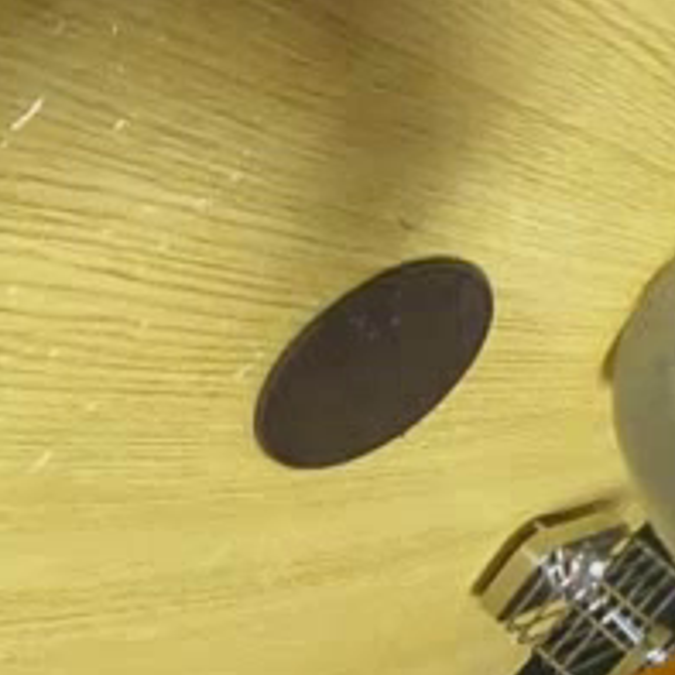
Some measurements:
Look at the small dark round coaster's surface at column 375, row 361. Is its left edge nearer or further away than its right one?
Nearer.
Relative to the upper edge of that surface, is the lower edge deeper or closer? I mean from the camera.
Deeper.
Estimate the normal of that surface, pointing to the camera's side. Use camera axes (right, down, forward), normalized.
(0.56, 0.64, -0.53)
